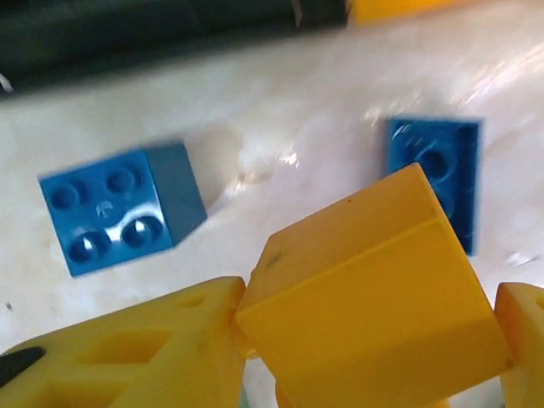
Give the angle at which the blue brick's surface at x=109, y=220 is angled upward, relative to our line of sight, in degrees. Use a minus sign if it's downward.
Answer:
-14
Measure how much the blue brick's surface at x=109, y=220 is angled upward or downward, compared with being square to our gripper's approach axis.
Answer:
up by 23 degrees
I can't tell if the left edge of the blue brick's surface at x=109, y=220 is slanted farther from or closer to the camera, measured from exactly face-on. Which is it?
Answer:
farther
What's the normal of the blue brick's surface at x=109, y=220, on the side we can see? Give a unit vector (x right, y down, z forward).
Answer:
(-0.09, 0.20, -0.97)
